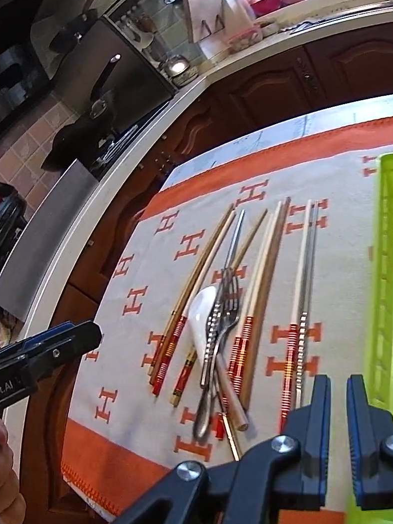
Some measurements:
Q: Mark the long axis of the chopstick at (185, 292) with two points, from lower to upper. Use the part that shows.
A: (148, 383) and (232, 204)
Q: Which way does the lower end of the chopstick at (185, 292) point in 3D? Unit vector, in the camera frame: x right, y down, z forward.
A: [-0.43, 0.81, -0.41]
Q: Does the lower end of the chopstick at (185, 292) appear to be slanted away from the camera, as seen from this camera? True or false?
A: false
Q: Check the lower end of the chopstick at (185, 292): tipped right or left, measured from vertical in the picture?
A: left
